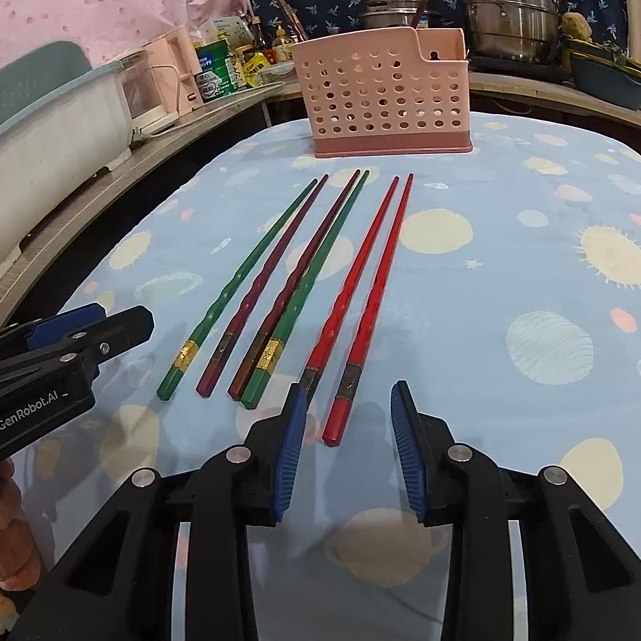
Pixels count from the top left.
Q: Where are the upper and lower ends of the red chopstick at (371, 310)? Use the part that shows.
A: (411, 173) and (328, 445)
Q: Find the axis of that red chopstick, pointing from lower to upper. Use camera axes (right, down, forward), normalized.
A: x=0.32, y=-0.76, z=0.57
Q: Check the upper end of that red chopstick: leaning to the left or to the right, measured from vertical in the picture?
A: To the right.
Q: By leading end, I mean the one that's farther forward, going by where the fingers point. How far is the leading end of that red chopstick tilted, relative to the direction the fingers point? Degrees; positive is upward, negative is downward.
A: 36
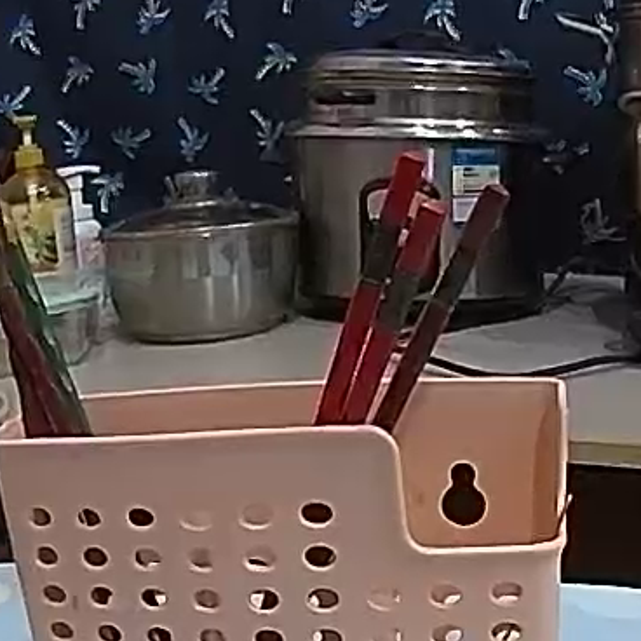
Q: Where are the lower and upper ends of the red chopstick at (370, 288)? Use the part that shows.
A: (325, 427) and (415, 151)
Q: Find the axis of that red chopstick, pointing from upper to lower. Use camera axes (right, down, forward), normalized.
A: x=-0.26, y=0.90, z=0.36
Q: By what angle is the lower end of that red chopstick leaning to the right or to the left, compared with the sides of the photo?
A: 18 deg to the left.
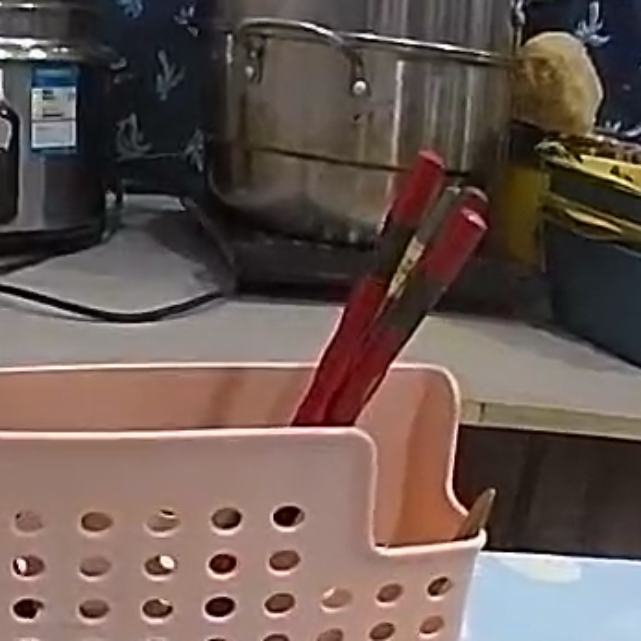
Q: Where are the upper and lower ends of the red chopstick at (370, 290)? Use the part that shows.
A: (436, 154) and (301, 426)
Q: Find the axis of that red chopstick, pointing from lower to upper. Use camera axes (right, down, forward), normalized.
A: x=0.45, y=-0.87, z=-0.19
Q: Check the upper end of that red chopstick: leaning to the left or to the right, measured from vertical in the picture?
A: To the right.
